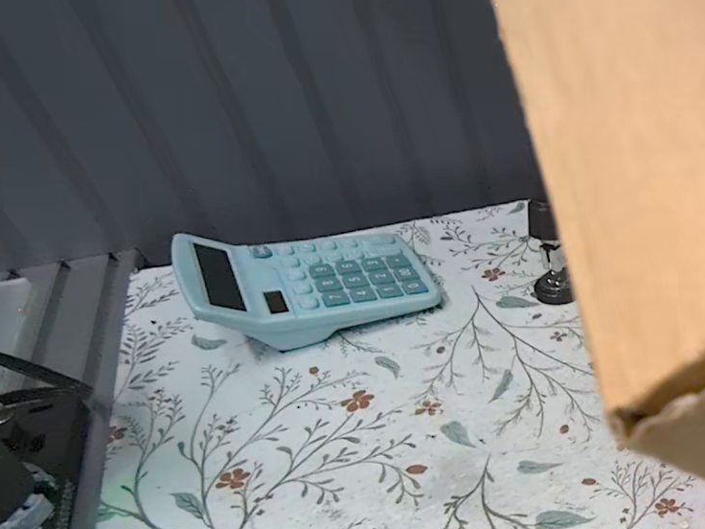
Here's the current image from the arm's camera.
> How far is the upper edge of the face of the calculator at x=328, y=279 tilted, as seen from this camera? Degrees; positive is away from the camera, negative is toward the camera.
64
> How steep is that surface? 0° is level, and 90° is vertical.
8 degrees
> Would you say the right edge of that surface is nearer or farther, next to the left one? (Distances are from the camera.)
nearer
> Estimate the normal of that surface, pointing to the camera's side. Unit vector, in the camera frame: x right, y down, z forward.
x=-0.13, y=-0.90, z=-0.42
